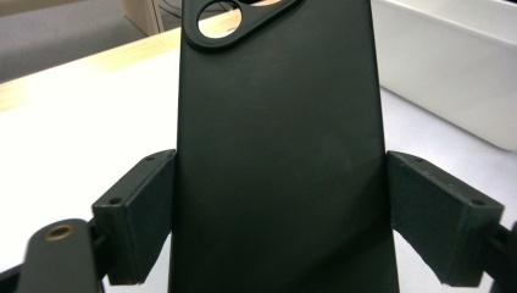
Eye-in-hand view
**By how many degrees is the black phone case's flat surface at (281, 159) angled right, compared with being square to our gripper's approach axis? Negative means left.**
-1

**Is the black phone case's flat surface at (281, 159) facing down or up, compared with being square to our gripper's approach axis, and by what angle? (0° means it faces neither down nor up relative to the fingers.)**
24° up.

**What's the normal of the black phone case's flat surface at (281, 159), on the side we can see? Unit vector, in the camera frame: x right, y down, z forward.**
[-0.02, -0.10, -0.99]

